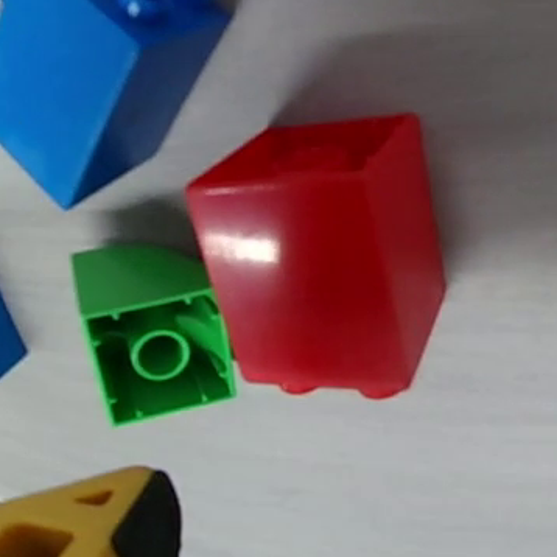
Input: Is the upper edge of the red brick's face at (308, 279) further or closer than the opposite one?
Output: closer
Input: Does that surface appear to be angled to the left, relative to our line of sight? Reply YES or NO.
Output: YES
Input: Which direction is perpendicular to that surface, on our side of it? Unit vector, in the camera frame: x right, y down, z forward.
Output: (-0.36, 0.45, -0.82)
